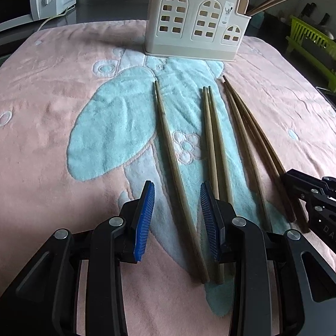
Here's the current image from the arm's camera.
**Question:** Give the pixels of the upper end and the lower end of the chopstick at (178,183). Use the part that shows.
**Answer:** (154,81) and (204,283)

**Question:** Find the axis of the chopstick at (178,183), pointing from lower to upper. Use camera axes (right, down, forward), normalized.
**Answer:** (-0.19, -0.86, 0.47)

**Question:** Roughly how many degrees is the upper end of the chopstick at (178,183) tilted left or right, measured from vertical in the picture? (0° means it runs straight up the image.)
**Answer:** 14 degrees left

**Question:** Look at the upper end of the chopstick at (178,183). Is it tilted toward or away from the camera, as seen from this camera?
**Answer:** away

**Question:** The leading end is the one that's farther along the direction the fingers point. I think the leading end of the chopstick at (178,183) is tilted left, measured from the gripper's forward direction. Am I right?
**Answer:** yes

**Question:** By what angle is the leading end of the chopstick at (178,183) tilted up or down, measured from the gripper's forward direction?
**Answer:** 38 degrees up

